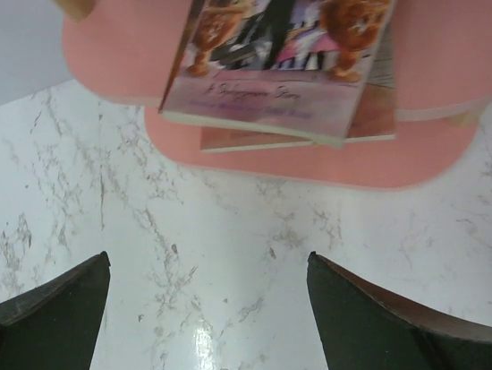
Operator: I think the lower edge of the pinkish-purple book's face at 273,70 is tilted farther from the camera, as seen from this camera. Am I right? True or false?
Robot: false
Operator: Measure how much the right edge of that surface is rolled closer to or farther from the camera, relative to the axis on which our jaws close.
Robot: closer by 29°
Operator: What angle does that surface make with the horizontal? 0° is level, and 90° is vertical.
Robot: 11°
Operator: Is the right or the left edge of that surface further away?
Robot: left
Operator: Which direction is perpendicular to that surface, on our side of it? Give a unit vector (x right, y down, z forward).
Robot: x=-0.40, y=-0.35, z=-0.85
